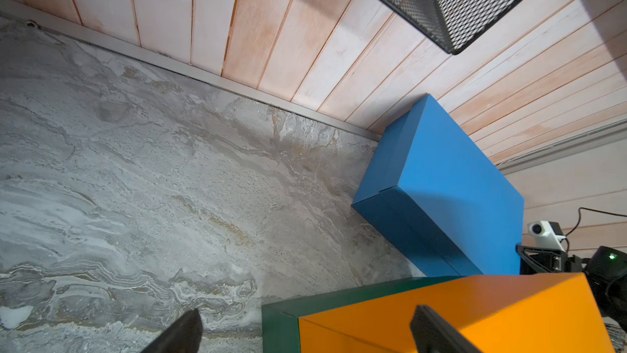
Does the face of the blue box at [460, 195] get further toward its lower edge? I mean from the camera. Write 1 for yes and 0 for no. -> 0
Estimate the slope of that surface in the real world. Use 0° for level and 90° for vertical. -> 2 degrees
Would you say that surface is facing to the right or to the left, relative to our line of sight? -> to the right
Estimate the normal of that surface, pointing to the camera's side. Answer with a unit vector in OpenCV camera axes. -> [0.49, -0.31, -0.81]
